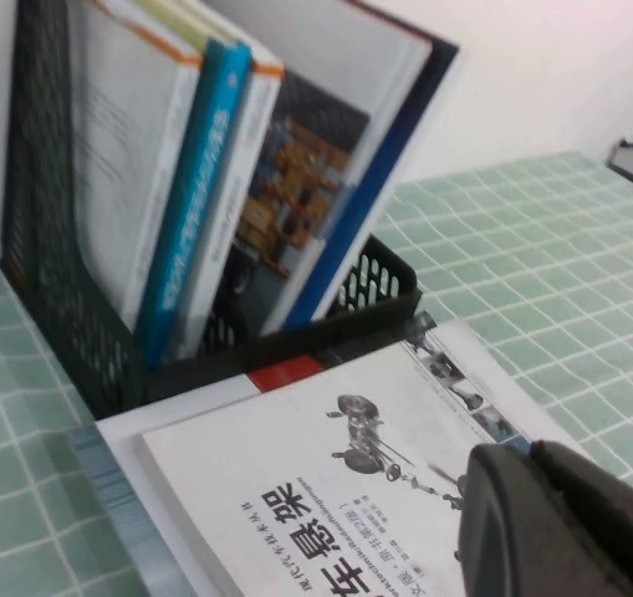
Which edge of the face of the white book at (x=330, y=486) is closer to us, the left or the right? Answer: Left.
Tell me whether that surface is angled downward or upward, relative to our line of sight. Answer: Up.
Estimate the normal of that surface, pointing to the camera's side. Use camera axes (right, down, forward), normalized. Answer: [0.23, -0.78, -0.58]
